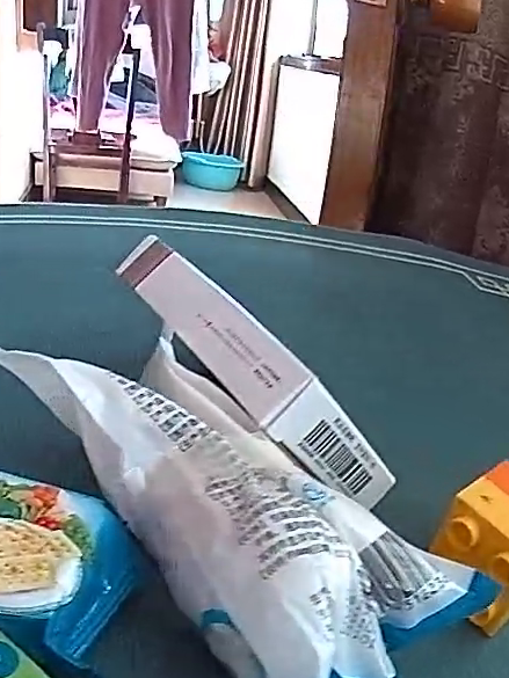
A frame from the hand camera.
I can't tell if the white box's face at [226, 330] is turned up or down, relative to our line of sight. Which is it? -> Up
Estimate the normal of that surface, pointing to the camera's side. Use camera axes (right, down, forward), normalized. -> [-0.44, -0.59, -0.68]
